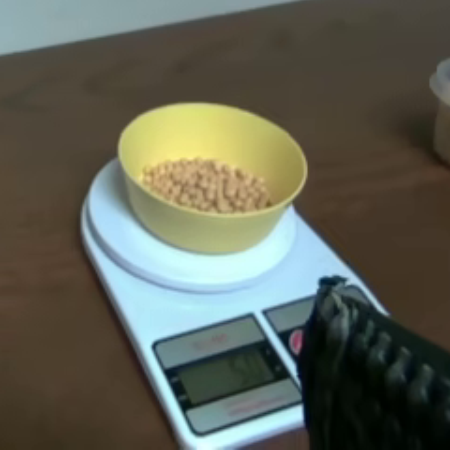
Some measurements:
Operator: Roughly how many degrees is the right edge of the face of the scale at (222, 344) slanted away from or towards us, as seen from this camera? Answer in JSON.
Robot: {"direction": "away", "degrees": 15}
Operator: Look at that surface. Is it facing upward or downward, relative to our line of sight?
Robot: up
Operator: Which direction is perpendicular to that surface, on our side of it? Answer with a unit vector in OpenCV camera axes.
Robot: x=0.21, y=-0.66, z=-0.72
